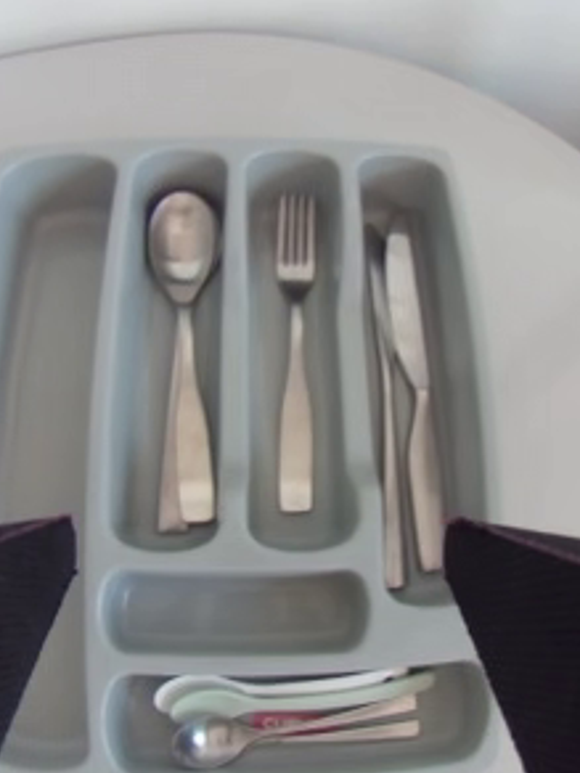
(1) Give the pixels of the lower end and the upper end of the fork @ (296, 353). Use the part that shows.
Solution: (295, 512) and (295, 194)
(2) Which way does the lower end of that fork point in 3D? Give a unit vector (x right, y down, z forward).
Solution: [-0.01, 0.97, -0.26]
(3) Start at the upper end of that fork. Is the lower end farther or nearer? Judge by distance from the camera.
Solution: nearer
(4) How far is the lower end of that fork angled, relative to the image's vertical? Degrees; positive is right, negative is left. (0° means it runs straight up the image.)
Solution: 0
